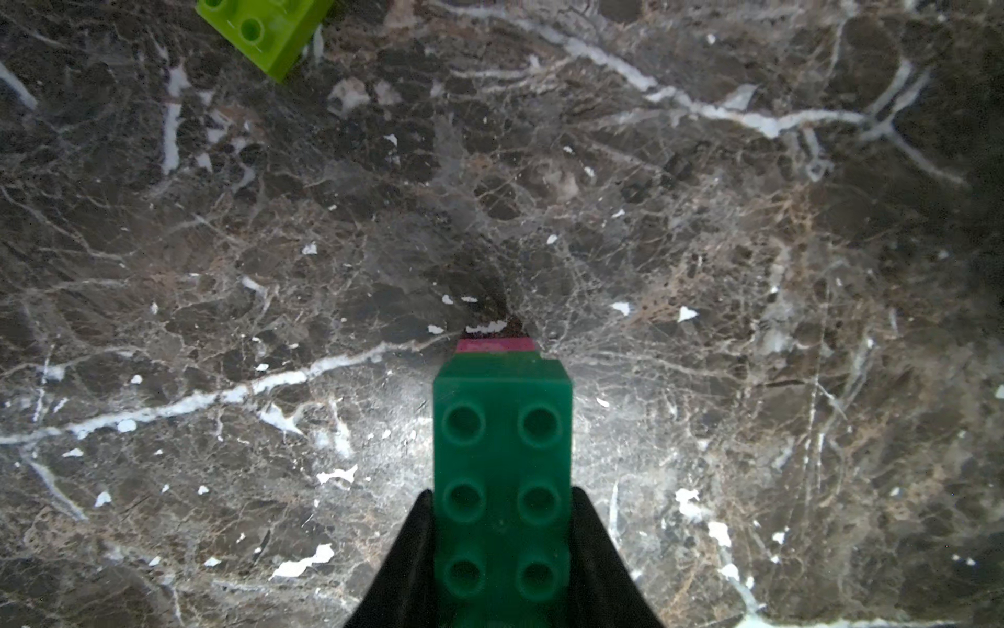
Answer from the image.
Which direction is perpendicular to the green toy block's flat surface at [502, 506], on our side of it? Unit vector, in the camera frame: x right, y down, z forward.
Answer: (0.00, 0.08, -1.00)
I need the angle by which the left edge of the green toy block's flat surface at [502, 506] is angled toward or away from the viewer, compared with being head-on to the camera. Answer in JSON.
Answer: {"direction": "none", "degrees": 0}
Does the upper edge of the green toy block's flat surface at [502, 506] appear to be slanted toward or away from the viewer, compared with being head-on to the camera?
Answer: Toward
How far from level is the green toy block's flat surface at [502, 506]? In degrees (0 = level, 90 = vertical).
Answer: 5°
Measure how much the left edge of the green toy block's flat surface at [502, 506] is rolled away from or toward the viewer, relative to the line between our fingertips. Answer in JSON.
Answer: {"direction": "away", "degrees": 1}
